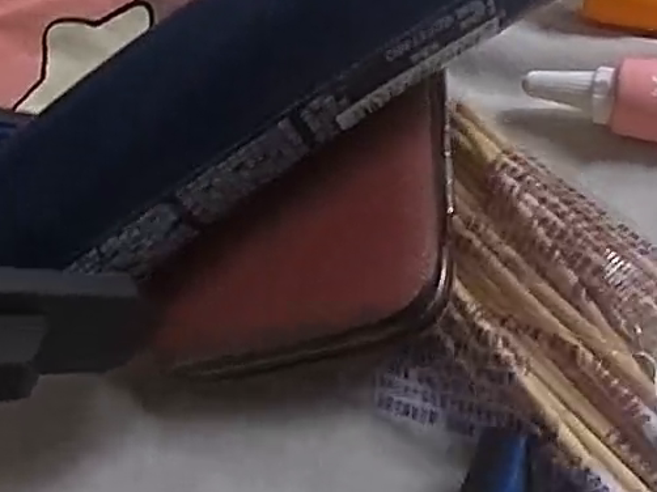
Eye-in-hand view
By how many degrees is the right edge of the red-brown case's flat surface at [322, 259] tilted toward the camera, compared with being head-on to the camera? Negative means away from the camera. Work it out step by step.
Normal (right, down, forward): x=-0.32, y=-0.31, z=-0.90
Result: 20
